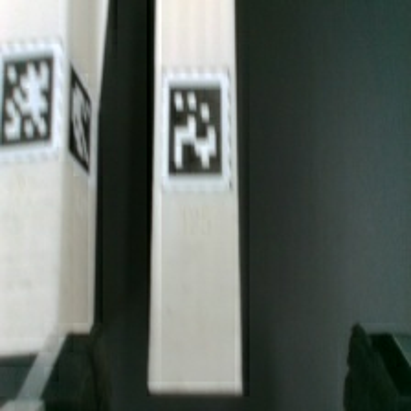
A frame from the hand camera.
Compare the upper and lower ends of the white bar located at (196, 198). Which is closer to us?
the lower end
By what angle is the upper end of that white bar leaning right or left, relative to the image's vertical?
0 degrees
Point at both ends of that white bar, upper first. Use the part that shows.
(194, 0) and (197, 395)
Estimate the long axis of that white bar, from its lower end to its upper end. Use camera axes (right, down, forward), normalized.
(-0.02, -0.97, 0.24)
